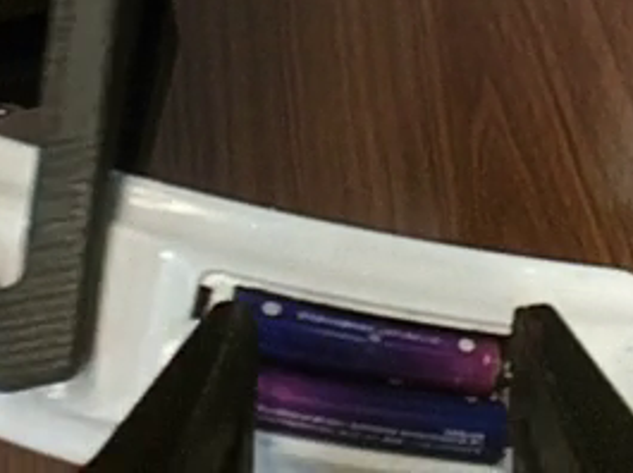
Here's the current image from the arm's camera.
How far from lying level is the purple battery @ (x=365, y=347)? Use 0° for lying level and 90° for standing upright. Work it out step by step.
Ends: right (x=502, y=370); left (x=230, y=317)
Axis, left to right (right, down, forward): (0.97, 0.22, 0.01)
Up: (-0.50, -0.24, -0.83)
Result: 34°
